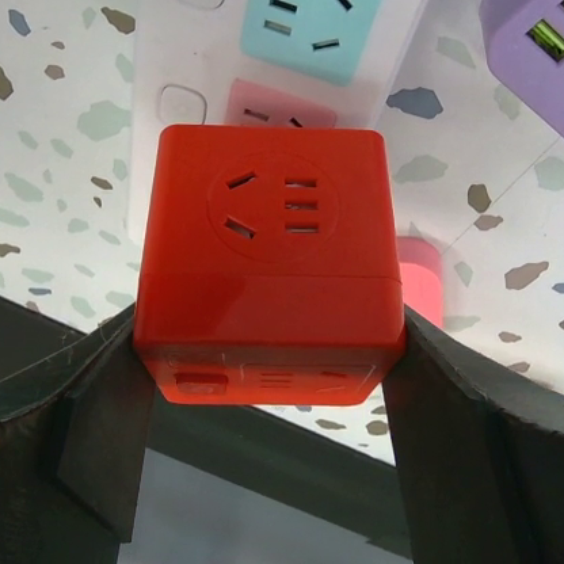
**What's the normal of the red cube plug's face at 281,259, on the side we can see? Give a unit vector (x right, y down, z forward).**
[0.03, -0.37, -0.93]

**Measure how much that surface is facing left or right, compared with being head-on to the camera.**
2 degrees right

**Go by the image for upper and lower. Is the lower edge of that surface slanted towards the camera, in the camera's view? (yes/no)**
Yes

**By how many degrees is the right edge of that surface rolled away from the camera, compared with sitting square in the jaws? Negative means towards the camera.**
1

